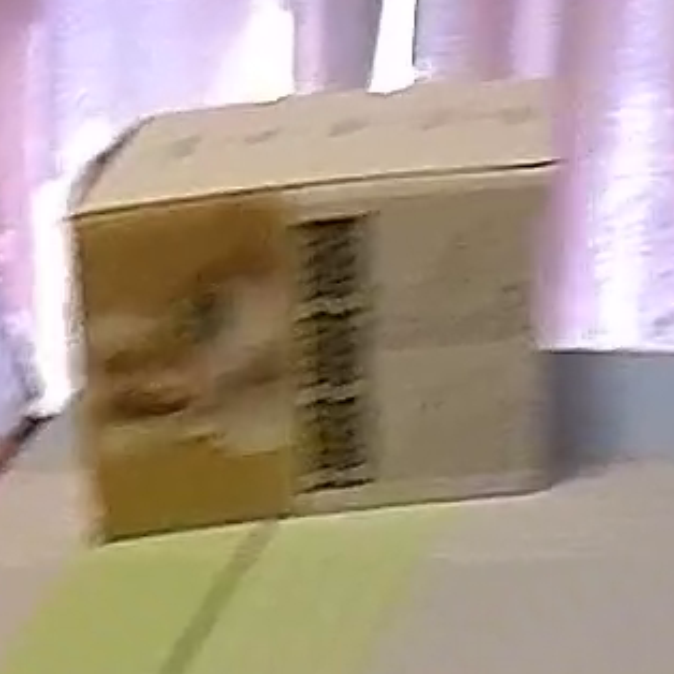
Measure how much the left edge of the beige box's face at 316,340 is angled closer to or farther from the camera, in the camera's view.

6° farther

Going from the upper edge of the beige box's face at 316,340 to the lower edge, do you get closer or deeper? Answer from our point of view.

deeper

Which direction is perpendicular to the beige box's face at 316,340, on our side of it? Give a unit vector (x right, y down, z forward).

(-0.08, 0.36, -0.93)

